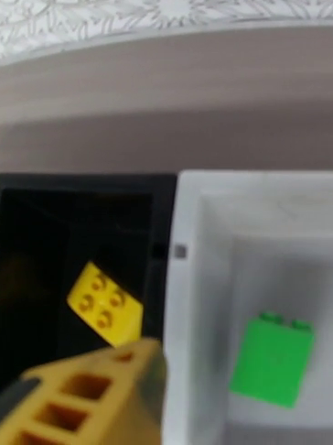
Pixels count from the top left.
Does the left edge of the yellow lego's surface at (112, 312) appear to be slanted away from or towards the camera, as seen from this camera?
away
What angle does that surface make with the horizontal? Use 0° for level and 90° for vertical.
0 deg
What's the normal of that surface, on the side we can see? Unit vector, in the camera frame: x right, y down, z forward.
[-0.36, -0.27, -0.89]
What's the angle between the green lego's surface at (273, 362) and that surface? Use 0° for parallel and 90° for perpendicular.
6 deg
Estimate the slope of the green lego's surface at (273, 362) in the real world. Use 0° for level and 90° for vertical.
6 deg
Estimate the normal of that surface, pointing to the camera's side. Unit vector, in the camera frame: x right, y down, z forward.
[-0.35, -0.36, -0.86]
